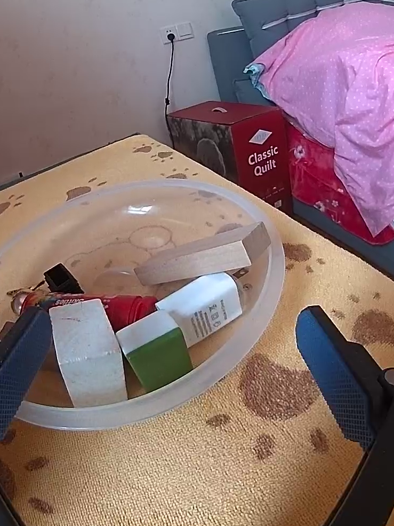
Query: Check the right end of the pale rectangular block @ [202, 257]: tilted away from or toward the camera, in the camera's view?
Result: Toward the camera.
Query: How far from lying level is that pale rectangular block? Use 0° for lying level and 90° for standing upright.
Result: 25°.
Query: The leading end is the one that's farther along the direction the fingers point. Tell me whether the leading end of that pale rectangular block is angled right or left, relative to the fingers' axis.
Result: Left.
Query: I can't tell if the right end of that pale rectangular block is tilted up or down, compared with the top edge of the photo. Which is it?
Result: Up.
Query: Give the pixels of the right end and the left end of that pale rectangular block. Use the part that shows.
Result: [269, 237] and [135, 275]
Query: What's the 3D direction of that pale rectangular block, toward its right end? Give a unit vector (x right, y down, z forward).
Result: x=0.77, y=-0.20, z=-0.61
